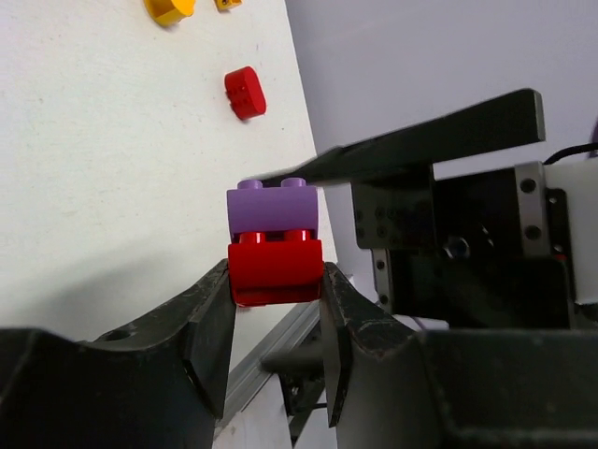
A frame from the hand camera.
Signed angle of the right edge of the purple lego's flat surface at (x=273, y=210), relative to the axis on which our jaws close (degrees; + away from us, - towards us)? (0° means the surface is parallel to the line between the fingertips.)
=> 3
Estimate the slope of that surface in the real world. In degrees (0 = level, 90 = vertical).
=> 63 degrees
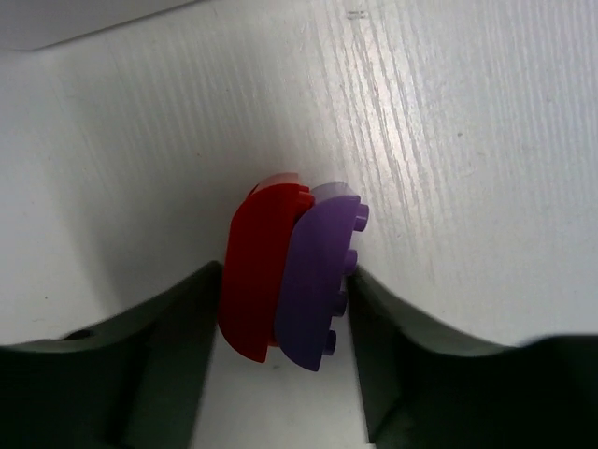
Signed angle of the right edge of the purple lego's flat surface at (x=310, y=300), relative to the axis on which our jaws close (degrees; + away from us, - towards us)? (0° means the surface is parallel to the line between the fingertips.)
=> 2
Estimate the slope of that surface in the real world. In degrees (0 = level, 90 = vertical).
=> 1 degree
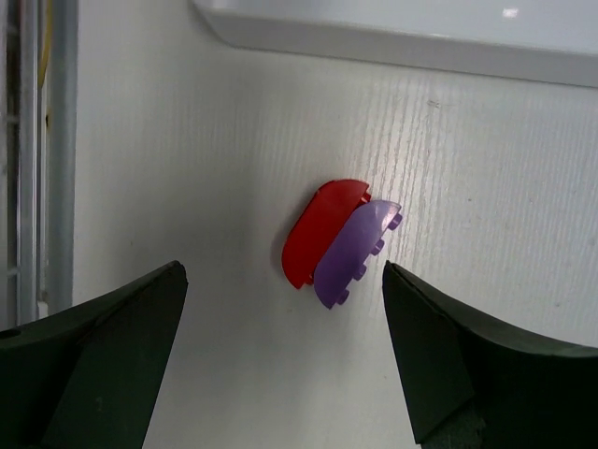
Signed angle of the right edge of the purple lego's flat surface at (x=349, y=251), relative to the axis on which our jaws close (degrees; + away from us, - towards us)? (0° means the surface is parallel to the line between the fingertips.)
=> 2
